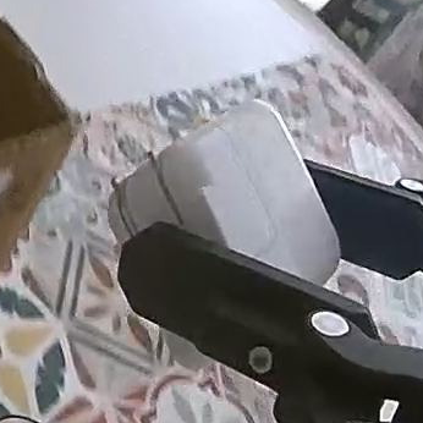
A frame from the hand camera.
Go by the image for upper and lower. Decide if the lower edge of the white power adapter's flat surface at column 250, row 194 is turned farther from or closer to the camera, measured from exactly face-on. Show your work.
Normal (right, down, forward): [0.70, -0.38, -0.61]
Result: Closer.
